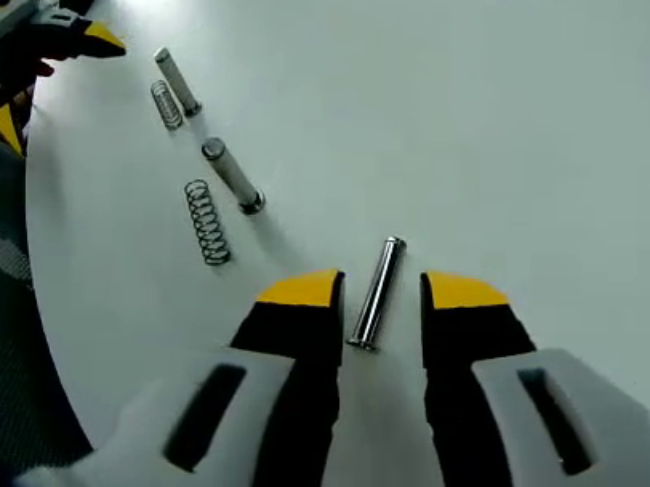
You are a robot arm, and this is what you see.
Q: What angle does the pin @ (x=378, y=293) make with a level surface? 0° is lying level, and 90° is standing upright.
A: 1°
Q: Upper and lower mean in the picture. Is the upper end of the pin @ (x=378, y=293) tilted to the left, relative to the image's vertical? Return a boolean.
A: False
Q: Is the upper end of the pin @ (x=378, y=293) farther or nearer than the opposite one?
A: Farther
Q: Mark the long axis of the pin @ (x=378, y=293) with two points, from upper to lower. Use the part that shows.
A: (x=396, y=237) and (x=360, y=348)
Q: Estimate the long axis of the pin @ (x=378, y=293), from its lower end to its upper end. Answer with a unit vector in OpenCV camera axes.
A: x=0.36, y=-0.90, z=0.25
